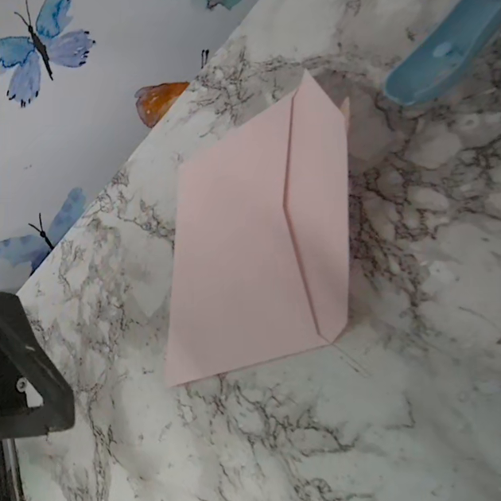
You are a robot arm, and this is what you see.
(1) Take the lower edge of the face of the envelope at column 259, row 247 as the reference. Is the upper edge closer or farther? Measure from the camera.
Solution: farther
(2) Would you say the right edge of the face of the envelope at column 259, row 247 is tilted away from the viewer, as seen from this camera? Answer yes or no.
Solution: no
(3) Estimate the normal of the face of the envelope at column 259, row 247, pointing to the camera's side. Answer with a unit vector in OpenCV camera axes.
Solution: (-0.57, -0.52, -0.64)
